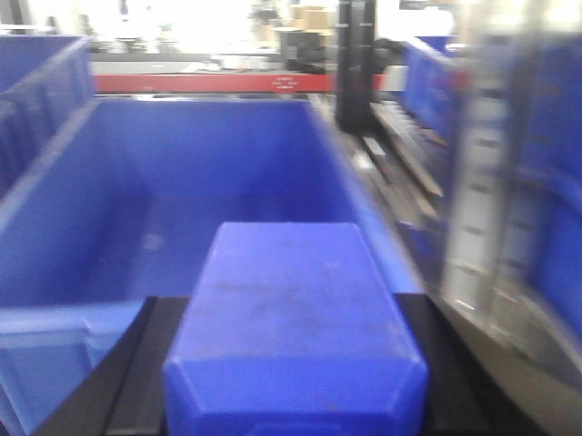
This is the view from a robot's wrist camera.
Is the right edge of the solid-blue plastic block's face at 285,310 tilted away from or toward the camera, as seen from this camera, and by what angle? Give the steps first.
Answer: Normal (right, down, forward): (0.01, -0.92, -0.38)
Result: Away by 1 degree
